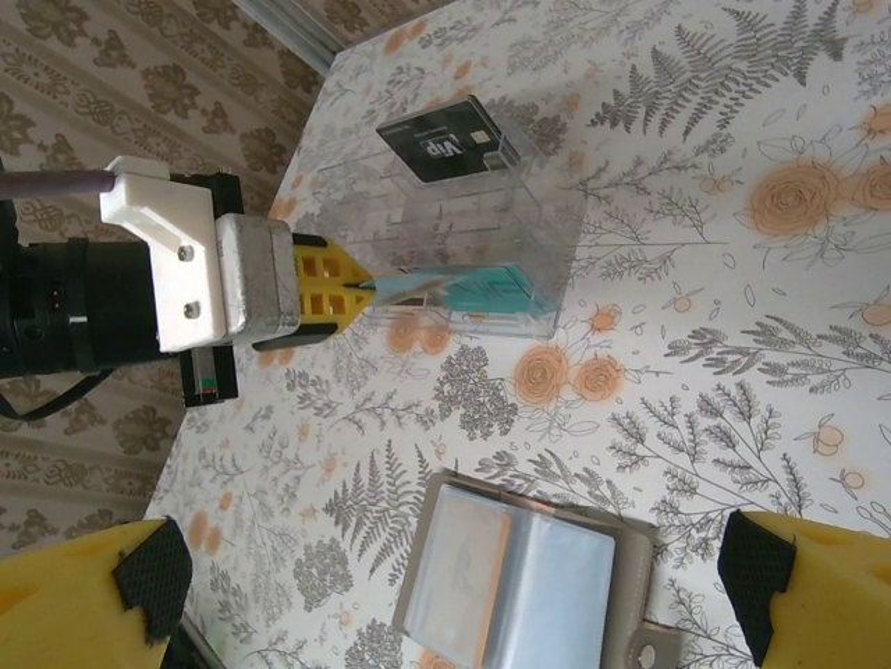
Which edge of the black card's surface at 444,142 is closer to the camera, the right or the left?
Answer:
right
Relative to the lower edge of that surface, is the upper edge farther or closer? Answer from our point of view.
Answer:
closer
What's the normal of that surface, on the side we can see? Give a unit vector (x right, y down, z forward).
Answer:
[-0.39, 0.86, -0.32]
